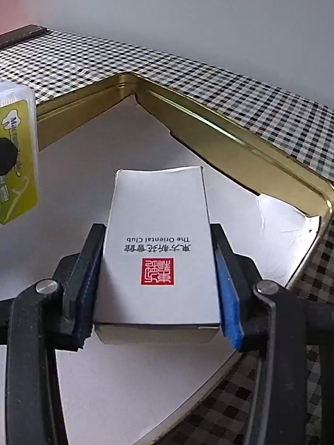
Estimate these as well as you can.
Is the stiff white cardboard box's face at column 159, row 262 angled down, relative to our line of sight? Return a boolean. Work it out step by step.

Normal (right, down, forward): [-0.01, -0.61, -0.79]
Result: false

